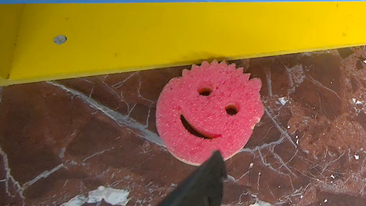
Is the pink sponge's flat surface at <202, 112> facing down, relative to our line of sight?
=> no
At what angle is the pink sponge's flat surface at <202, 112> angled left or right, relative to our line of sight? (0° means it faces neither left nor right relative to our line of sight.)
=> 0 deg
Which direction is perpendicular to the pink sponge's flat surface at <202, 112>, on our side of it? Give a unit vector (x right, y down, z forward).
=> [-0.05, -0.25, -0.97]
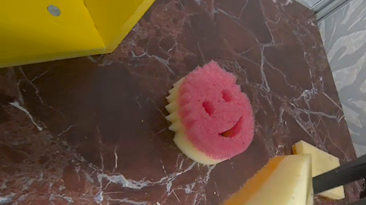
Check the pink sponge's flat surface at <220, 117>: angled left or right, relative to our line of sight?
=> right
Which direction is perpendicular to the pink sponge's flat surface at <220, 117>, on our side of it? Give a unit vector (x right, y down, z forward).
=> [0.56, -0.38, -0.73]
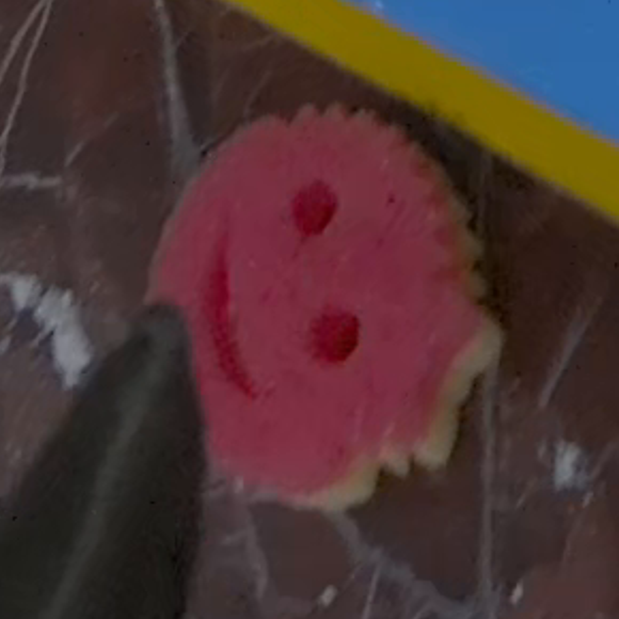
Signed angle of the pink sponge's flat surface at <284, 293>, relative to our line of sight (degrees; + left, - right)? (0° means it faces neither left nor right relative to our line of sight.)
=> 27
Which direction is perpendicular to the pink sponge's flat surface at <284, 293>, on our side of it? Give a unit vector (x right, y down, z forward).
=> [-0.42, -0.20, -0.88]
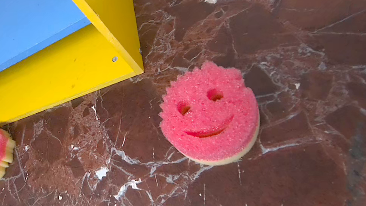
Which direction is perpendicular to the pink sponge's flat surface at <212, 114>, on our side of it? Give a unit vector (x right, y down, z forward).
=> [-0.29, -0.37, -0.89]
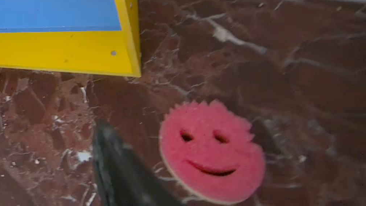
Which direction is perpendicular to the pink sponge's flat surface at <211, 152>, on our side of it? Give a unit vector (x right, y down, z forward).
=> [0.03, -0.36, -0.93]
